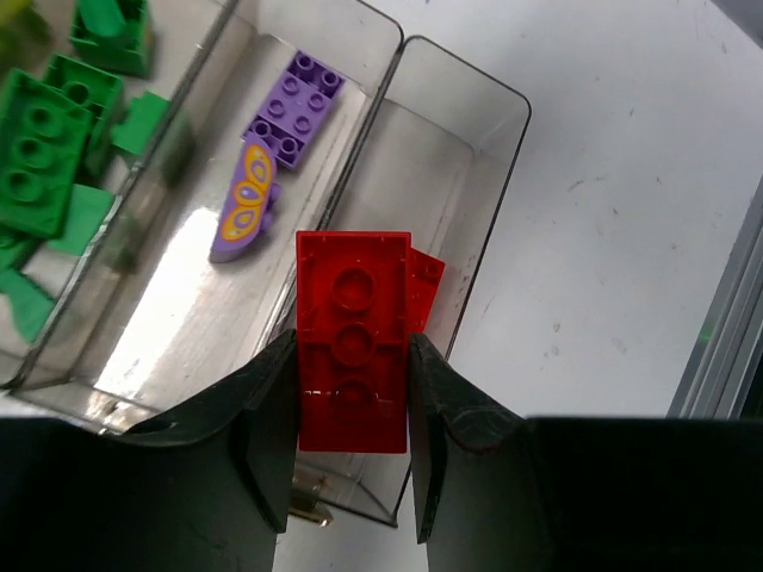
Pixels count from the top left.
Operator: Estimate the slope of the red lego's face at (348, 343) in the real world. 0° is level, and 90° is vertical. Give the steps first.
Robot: Normal (right, down, forward): x=0.04, y=0.07, z=-1.00
Up: x=0.30, y=-0.14, z=-0.94
Result: 19°
